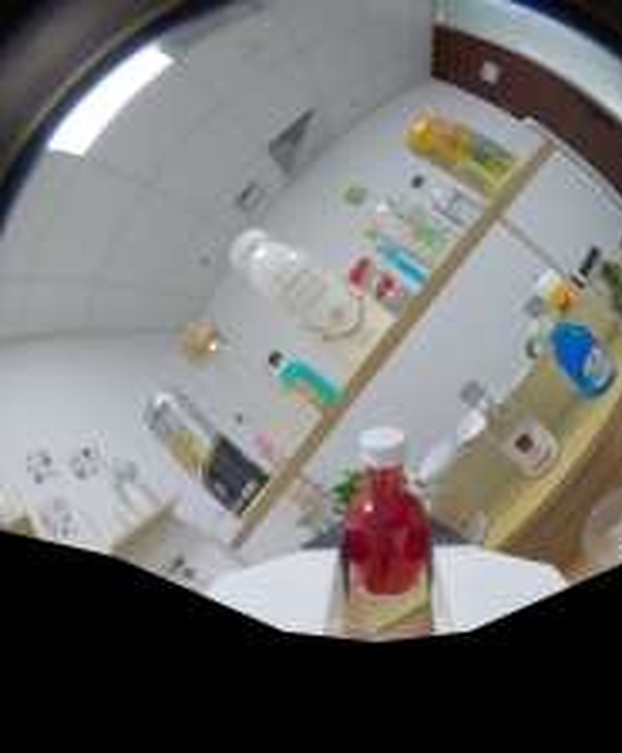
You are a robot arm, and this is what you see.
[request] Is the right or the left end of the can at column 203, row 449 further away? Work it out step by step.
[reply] Ends: right column 256, row 496; left column 155, row 398
Axis, left to right (right, down, forward): x=0.78, y=0.60, z=-0.18
Result: left
